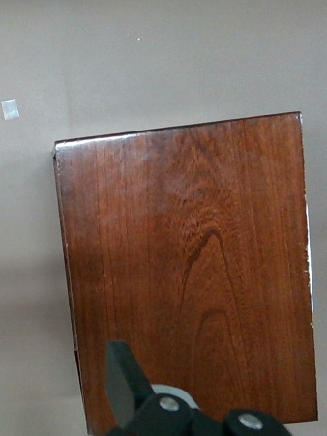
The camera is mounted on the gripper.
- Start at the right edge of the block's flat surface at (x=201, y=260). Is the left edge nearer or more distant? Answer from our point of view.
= nearer
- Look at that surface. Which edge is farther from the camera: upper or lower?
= lower
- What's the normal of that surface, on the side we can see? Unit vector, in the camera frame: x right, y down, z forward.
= [0.32, 0.12, -0.94]
